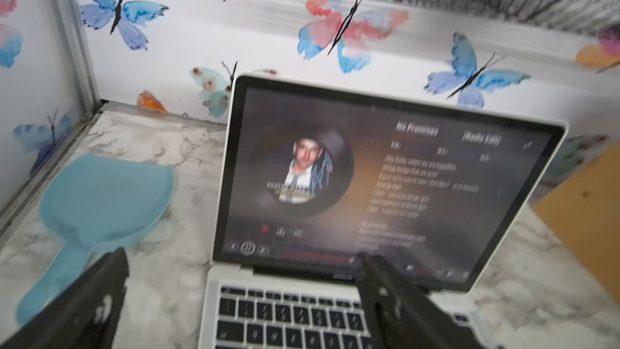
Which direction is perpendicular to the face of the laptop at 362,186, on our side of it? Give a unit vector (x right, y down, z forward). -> x=0.18, y=0.54, z=-0.82
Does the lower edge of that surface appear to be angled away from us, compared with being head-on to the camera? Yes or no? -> Yes
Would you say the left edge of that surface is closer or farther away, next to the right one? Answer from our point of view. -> Closer
